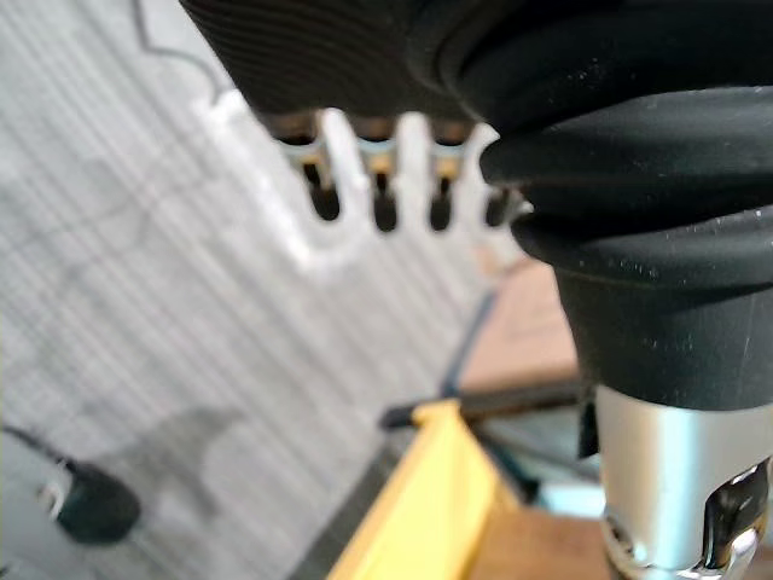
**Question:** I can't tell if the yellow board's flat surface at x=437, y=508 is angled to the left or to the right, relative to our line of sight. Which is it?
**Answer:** To the right.

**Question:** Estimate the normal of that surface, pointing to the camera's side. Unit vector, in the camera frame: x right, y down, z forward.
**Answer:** x=0.57, y=-0.35, z=-0.74

